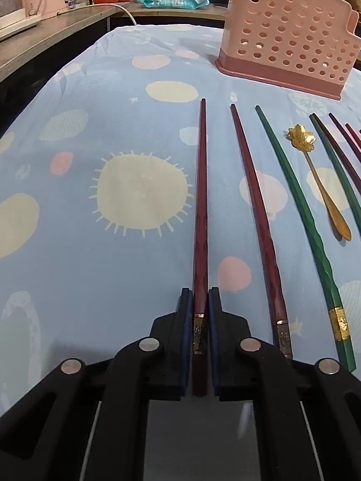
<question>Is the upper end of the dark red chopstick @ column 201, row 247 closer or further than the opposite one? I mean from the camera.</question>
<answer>further</answer>
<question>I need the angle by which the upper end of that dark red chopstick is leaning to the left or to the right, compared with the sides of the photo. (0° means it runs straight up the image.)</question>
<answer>1 degree to the right</answer>
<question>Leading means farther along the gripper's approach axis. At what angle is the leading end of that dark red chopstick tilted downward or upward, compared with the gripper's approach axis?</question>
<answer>40 degrees upward</answer>
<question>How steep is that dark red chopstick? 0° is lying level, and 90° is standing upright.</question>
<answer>2 degrees</answer>
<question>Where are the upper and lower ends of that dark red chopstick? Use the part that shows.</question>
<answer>column 202, row 98 and column 198, row 396</answer>
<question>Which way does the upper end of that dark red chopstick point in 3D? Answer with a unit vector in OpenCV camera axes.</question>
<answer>[0.06, -0.85, 0.53]</answer>
